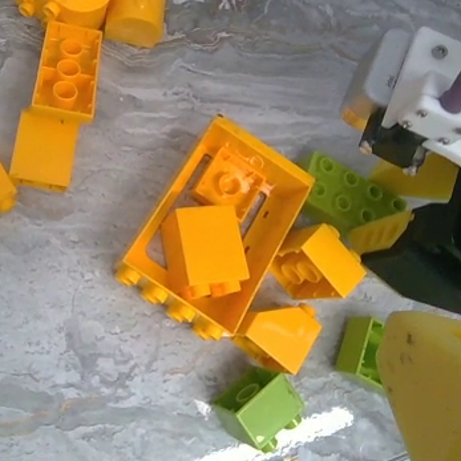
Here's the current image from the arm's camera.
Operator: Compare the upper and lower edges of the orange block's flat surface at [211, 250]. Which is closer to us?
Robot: Lower
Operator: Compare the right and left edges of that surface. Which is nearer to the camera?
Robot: Left
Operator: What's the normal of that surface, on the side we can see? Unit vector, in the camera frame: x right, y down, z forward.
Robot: x=0.36, y=-0.22, z=-0.91
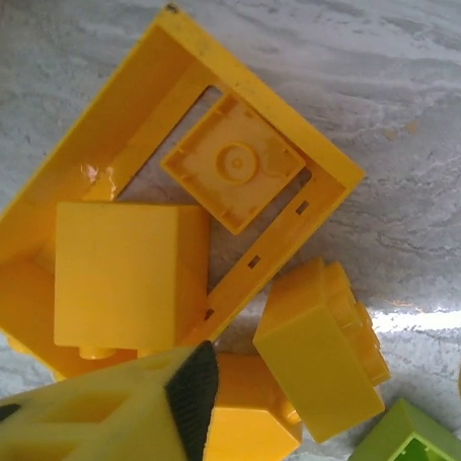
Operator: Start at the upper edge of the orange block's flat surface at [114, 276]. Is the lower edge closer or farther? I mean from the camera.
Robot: Farther
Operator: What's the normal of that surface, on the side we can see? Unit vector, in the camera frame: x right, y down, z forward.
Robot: x=-0.20, y=0.09, z=-0.97
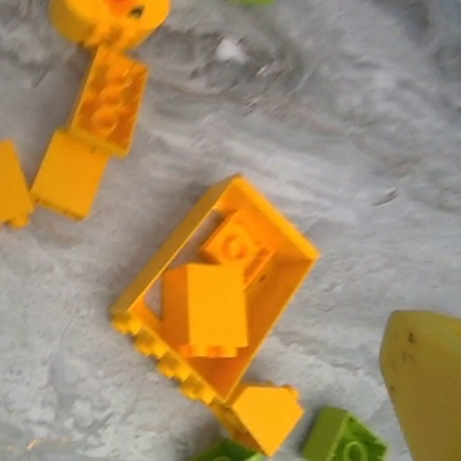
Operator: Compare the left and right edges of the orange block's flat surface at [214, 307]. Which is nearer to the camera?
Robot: Left
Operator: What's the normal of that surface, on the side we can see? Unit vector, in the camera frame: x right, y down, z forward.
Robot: x=0.49, y=-0.21, z=-0.84
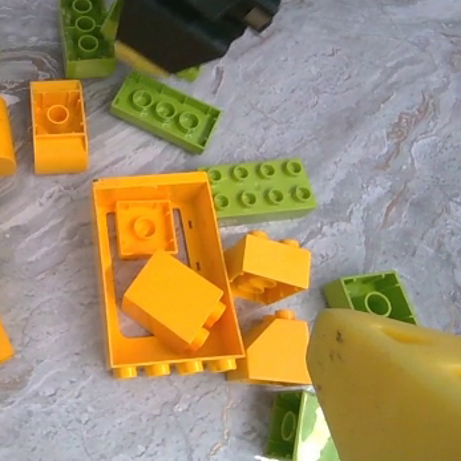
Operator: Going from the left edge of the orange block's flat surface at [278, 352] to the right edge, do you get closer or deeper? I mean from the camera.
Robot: Deeper
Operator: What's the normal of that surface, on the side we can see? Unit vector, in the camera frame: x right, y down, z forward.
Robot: x=0.32, y=-0.31, z=-0.89
